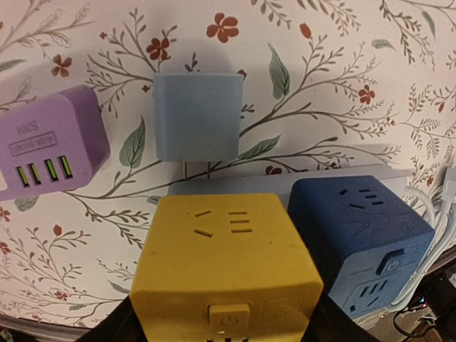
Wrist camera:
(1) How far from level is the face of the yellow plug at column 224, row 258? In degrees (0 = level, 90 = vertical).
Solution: 89 degrees.
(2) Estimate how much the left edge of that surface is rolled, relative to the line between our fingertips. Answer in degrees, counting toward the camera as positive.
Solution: 0
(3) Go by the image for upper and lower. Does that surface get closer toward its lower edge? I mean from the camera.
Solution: Yes.
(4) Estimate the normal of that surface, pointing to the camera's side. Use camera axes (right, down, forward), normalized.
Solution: x=0.00, y=-0.89, z=-0.46
